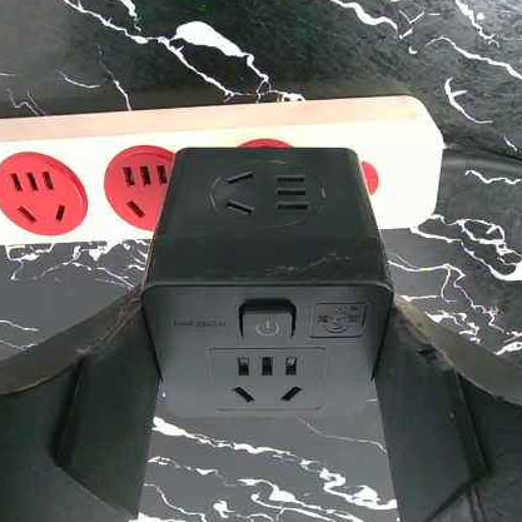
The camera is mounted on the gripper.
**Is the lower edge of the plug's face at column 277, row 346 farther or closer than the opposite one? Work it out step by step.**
Normal (right, down, forward): [-0.03, 0.62, -0.78]
Result: farther

